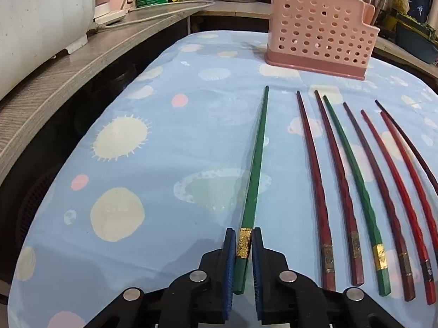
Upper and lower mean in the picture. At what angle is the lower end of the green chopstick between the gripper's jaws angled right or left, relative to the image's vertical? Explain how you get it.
Ends: lower <236, 294>; upper <267, 86>
Result: Left by 9 deg
